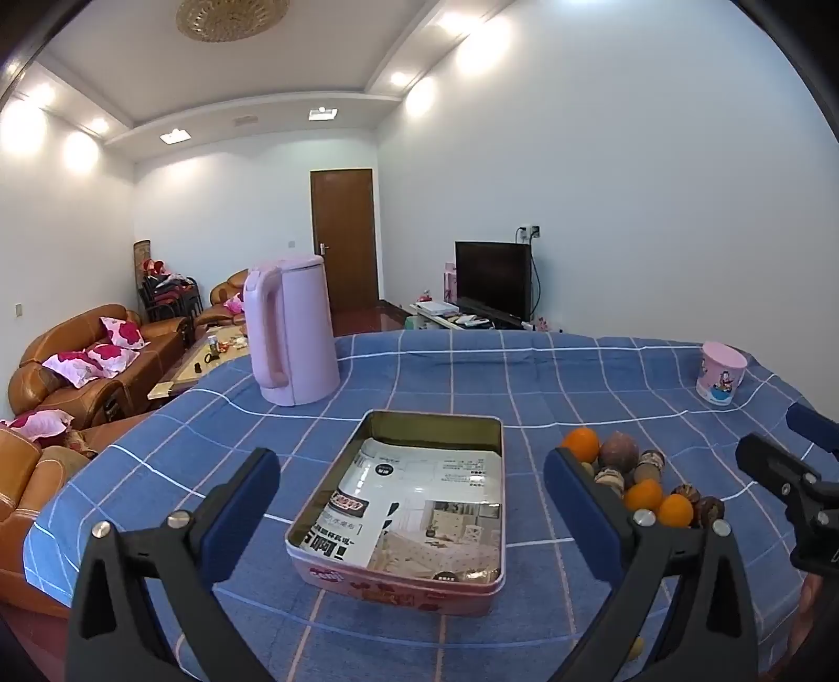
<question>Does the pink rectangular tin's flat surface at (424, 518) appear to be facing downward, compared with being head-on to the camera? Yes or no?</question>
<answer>No</answer>
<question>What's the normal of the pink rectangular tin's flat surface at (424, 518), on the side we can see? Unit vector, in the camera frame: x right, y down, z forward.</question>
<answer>(-0.01, -0.95, -0.31)</answer>
